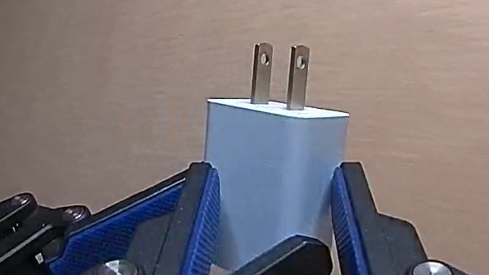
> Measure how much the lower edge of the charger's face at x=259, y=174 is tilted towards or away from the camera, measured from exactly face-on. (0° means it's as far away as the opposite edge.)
1 degree towards.
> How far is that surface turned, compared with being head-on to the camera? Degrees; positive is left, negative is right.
31
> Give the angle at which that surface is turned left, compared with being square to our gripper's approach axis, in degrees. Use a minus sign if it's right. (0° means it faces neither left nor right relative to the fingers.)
33
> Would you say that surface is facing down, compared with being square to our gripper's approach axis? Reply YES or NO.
NO
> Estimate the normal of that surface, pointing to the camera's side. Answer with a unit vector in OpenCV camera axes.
[-0.54, -0.08, -0.84]
